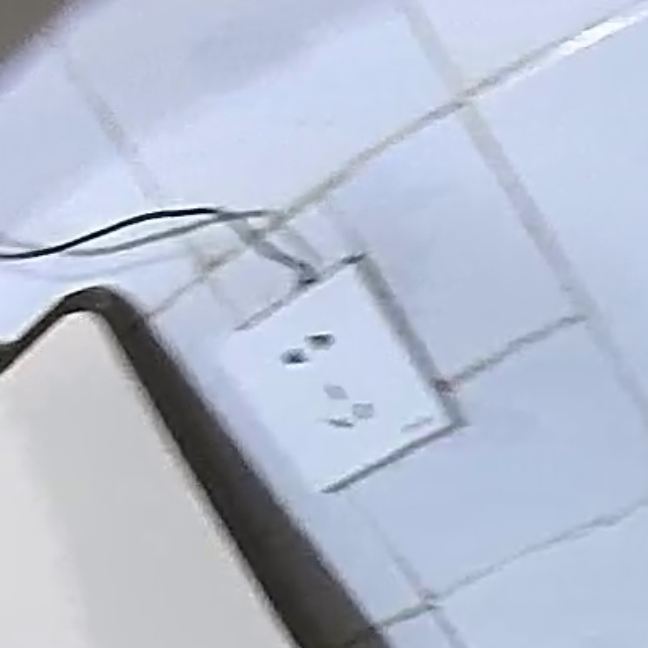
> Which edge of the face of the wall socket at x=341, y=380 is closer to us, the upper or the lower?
Upper.
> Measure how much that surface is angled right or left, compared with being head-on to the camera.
25° left.
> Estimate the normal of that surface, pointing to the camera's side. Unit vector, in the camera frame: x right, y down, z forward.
(-0.41, 0.32, -0.85)
